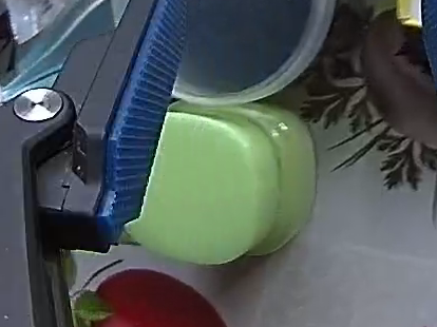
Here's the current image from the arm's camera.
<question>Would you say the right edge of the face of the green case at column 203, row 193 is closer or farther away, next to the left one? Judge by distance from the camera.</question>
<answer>closer</answer>
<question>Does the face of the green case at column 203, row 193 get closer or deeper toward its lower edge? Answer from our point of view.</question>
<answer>deeper</answer>
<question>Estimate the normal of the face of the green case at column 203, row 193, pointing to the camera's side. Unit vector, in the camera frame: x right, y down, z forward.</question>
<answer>[-0.42, 0.13, -0.90]</answer>
